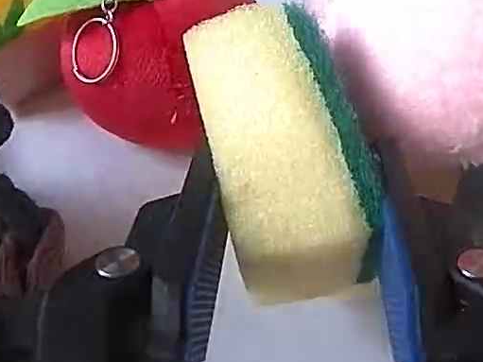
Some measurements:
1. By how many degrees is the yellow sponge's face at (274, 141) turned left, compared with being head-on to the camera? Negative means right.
17
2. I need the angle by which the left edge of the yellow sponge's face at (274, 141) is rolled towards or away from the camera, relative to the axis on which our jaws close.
Away by 14 degrees.
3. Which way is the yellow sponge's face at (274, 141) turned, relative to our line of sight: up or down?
Up.
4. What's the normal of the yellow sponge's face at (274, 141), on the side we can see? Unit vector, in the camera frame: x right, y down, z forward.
(-0.32, -0.30, -0.90)
